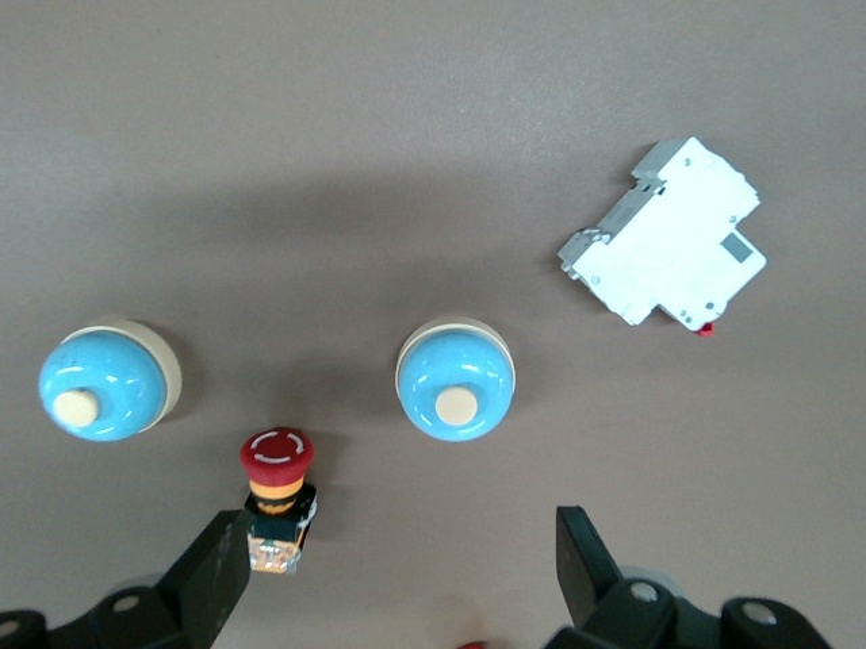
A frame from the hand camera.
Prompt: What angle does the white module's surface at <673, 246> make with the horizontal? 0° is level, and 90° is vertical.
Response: 0°

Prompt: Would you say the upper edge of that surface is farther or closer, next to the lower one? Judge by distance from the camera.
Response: Closer

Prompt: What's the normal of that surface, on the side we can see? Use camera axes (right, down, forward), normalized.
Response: [-0.03, 0.30, -0.95]

